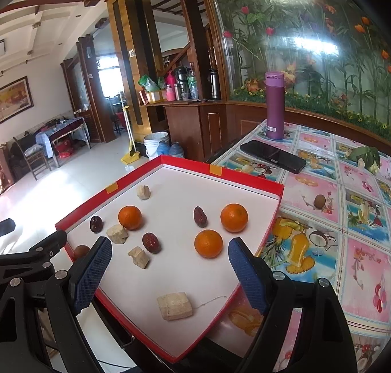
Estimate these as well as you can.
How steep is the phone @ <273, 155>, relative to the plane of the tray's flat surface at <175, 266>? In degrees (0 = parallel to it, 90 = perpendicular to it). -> 3 deg.
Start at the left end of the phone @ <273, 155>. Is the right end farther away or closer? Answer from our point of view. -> Closer.
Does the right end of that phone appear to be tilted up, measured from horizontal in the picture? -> No.
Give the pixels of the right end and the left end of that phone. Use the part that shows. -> <304, 169> and <241, 142>
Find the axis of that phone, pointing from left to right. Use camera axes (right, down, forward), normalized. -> x=0.64, y=0.42, z=-0.64
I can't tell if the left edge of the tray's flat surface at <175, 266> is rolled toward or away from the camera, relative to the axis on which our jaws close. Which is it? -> Away from the camera.
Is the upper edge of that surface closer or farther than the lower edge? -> Farther.
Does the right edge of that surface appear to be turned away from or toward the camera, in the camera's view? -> Toward the camera.
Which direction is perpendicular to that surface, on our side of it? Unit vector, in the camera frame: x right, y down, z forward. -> x=-0.08, y=-0.82, z=-0.56
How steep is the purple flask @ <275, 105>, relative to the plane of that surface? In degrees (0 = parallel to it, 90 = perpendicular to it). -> 89 deg.
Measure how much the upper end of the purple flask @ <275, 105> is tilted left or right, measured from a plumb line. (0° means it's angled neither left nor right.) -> 1 deg right.
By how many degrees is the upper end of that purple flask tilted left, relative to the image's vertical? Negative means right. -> -1
